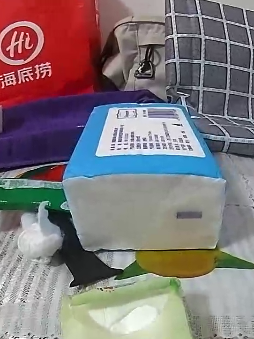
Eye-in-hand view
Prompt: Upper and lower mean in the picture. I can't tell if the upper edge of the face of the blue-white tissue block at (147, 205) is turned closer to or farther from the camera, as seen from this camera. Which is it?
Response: Closer to the camera.

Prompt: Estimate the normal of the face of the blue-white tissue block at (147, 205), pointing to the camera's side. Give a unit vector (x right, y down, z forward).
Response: (-0.02, 0.45, -0.89)

